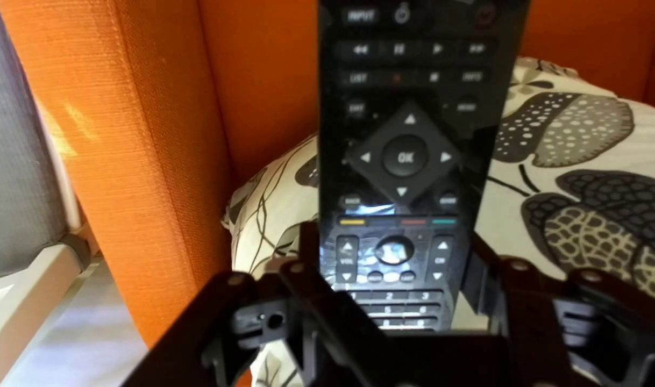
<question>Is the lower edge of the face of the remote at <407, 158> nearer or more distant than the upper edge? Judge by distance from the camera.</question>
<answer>more distant</answer>
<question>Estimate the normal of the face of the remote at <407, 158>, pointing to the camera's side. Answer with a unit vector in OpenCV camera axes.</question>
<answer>x=0.01, y=0.48, z=-0.88</answer>
